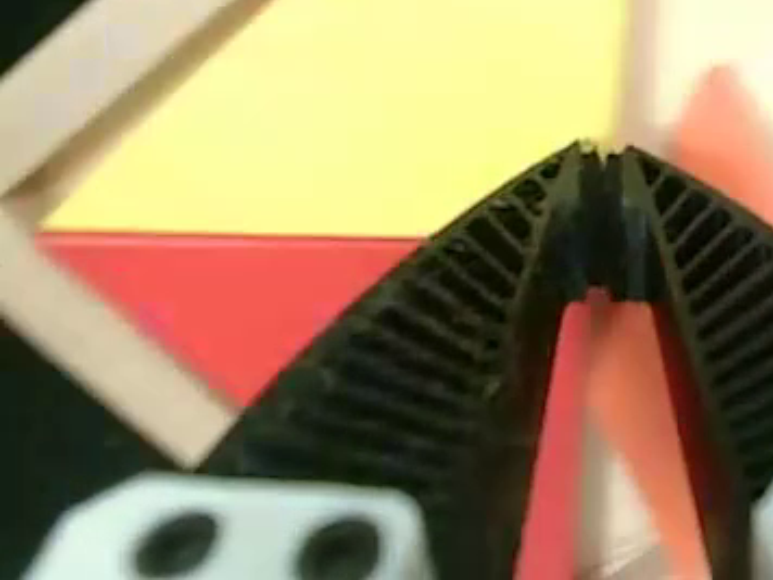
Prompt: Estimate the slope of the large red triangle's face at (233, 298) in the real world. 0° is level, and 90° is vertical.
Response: 1 deg.

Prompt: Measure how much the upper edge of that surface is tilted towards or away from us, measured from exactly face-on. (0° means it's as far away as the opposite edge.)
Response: 34 deg towards us.

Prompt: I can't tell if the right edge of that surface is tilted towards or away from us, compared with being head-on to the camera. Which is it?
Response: Towards us.

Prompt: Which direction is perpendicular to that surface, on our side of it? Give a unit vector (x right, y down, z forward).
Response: (-0.18, 0.53, -0.83)

